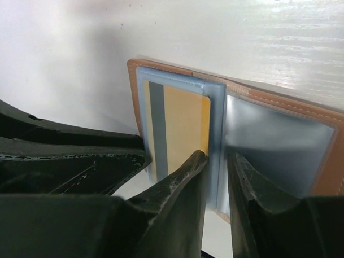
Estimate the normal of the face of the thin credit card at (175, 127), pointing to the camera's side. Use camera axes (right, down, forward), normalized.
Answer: [-0.68, 0.35, -0.64]
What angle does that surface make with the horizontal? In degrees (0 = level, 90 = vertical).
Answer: 2 deg
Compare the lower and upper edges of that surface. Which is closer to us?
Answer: the upper edge
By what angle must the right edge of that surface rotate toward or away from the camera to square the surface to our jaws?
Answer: turn it away from the camera by 33 deg
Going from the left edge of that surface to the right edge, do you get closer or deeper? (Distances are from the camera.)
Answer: closer
